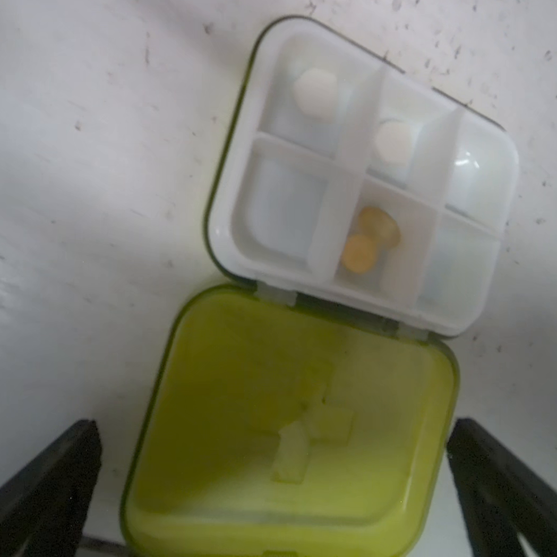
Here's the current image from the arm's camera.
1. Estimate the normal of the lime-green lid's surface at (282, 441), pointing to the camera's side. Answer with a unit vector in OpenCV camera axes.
[0.32, 0.17, -0.93]
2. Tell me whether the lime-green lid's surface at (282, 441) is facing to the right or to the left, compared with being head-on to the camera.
To the right
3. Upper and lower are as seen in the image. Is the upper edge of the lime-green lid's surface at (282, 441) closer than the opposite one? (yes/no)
Yes
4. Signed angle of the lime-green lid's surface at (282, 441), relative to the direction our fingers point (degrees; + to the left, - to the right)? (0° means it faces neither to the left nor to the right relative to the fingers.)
-20
